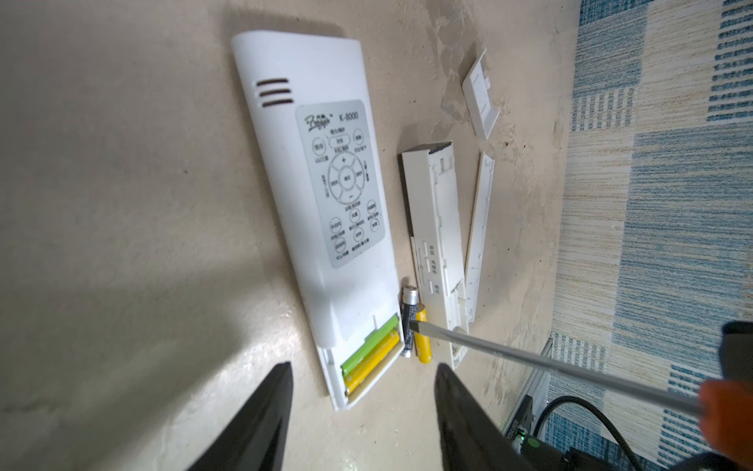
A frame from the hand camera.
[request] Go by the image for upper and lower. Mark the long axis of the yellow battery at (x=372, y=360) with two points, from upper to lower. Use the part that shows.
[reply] (x=397, y=332) and (x=344, y=390)
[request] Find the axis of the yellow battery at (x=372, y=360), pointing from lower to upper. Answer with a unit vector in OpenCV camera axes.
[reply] (0.63, -0.37, 0.68)
